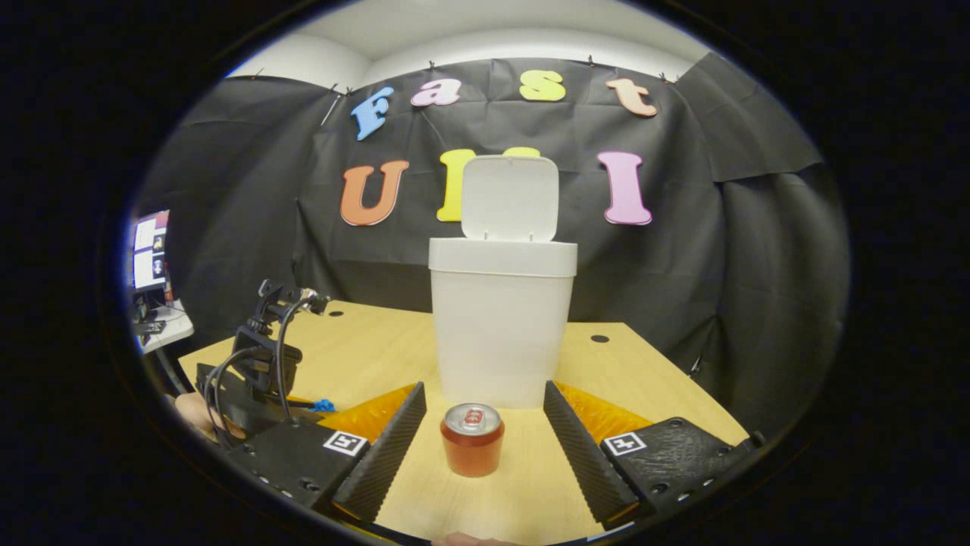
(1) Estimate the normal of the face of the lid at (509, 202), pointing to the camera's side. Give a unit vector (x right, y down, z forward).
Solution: x=-0.14, y=0.21, z=-0.97
